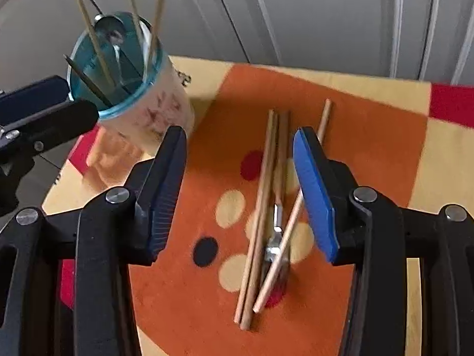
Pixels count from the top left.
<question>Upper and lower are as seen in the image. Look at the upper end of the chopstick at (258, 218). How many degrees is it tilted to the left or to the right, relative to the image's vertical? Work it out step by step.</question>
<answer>Ends: upper (274, 110); lower (238, 324)
Result: to the right by 10 degrees</answer>
